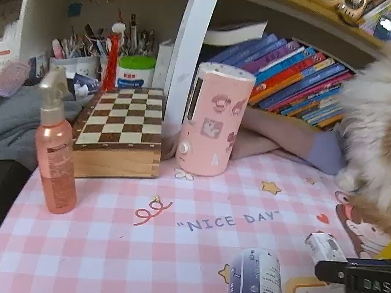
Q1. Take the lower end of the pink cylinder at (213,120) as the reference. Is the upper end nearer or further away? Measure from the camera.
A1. nearer

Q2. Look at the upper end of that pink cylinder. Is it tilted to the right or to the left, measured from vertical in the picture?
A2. right

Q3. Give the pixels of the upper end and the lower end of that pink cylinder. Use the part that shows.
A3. (231,66) and (197,175)

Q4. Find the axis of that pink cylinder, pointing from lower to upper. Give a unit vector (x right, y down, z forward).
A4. [0.21, -0.86, -0.47]

